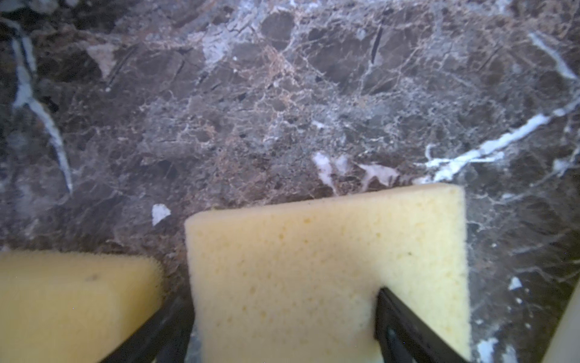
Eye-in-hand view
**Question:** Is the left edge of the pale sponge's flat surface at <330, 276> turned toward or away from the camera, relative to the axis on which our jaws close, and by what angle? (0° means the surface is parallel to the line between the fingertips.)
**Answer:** 3 degrees toward

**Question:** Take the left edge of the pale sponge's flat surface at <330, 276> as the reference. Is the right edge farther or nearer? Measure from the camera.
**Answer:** Farther

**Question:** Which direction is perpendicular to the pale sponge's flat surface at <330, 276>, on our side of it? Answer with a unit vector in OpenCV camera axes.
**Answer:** [0.09, 0.04, -1.00]

